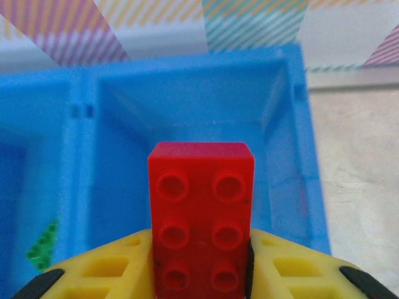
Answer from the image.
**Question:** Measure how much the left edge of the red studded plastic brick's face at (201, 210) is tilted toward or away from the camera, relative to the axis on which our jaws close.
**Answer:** 1 degree away

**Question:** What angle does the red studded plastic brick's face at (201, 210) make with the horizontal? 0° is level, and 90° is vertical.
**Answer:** 28 degrees

